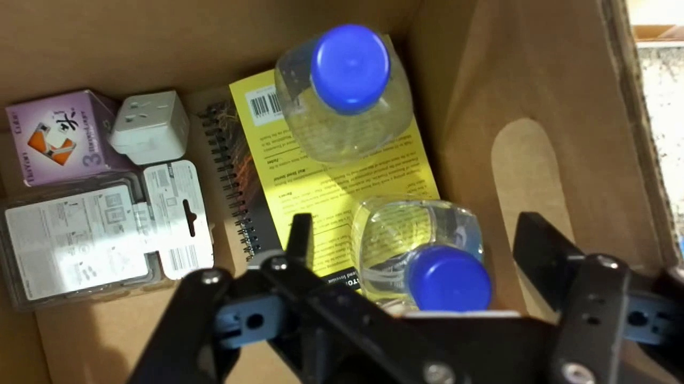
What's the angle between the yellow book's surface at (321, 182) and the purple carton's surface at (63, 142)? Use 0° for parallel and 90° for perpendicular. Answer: 7 degrees
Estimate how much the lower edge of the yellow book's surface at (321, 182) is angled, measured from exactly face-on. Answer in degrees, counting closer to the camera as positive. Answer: 3
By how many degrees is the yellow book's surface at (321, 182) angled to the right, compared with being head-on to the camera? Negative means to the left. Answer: -5
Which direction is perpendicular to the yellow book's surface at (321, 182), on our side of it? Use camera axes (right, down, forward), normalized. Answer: x=-0.04, y=-0.02, z=-1.00
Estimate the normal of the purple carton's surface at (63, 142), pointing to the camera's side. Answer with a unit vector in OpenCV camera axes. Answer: x=0.03, y=0.08, z=-1.00
